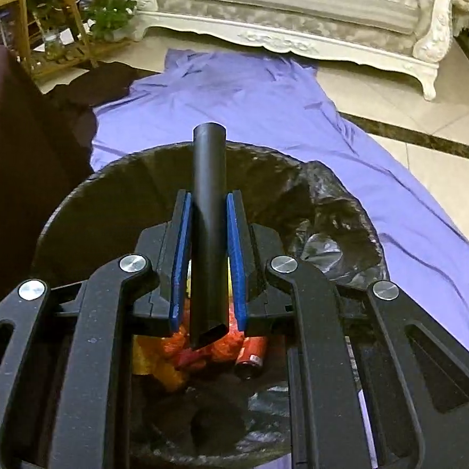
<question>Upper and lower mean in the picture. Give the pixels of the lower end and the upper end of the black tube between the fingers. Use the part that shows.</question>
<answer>(211, 348) and (209, 122)</answer>
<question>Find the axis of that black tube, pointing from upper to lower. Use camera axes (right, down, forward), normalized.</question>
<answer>x=0.04, y=0.96, z=-0.29</answer>
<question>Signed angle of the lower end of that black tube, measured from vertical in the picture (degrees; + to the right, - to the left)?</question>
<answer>0</answer>
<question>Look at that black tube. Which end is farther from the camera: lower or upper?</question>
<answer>upper</answer>
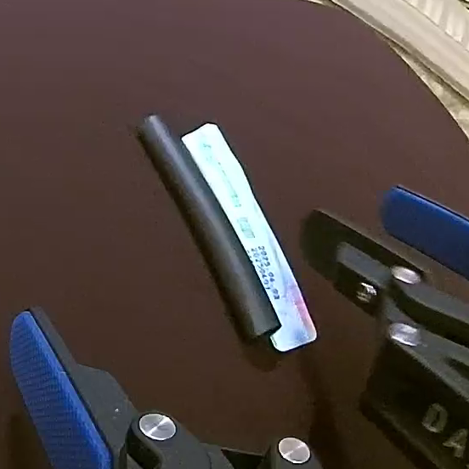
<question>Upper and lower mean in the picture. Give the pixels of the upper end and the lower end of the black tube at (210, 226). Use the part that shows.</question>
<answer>(146, 118) and (264, 338)</answer>
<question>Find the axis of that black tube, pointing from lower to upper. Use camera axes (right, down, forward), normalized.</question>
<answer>x=-0.48, y=-0.78, z=0.41</answer>
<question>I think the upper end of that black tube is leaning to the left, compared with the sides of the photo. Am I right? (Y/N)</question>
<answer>Y</answer>
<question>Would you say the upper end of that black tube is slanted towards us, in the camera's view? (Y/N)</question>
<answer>N</answer>
